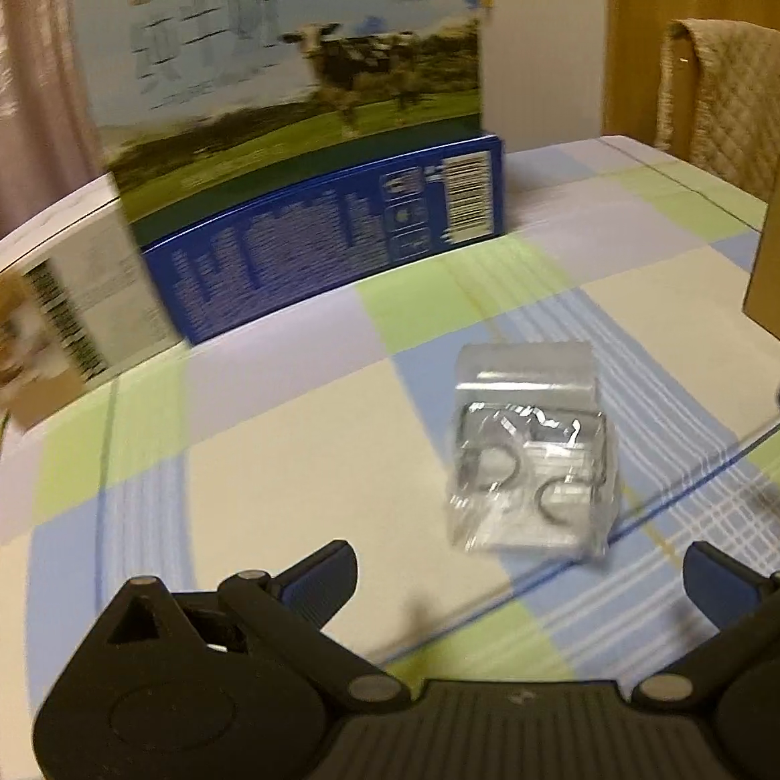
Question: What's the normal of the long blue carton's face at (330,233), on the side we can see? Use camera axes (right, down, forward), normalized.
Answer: [0.31, 0.60, -0.74]

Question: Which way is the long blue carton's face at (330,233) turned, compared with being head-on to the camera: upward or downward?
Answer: Downward

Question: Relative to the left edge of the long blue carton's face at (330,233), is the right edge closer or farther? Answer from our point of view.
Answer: Farther

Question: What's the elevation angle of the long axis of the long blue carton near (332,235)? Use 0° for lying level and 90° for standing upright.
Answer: 1°

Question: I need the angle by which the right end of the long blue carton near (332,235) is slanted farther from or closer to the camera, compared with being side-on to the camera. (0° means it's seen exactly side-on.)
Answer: 5° farther from the camera

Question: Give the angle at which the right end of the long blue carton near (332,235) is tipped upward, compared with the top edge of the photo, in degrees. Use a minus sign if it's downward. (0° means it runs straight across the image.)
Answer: 20

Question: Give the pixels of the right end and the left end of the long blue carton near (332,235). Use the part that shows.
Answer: (510,181) and (163,309)

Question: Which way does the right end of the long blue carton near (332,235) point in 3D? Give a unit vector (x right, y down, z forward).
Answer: [0.92, -0.38, 0.08]

